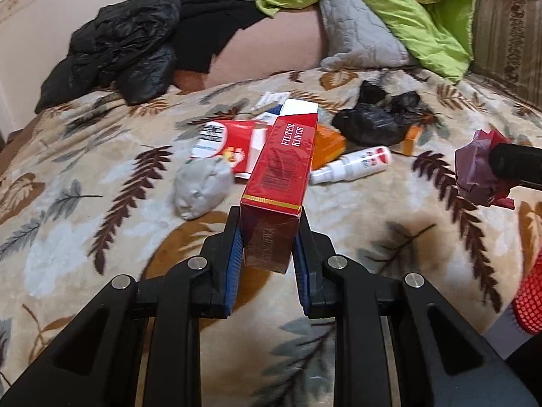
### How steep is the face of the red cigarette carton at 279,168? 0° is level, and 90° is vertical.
11°

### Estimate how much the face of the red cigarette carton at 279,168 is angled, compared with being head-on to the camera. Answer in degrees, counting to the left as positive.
-9

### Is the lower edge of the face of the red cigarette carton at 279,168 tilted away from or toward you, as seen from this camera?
toward me

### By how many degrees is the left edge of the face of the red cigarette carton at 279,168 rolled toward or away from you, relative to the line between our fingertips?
4° toward me

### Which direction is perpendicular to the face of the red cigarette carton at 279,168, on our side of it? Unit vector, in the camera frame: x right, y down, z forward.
(0.08, -0.62, -0.78)

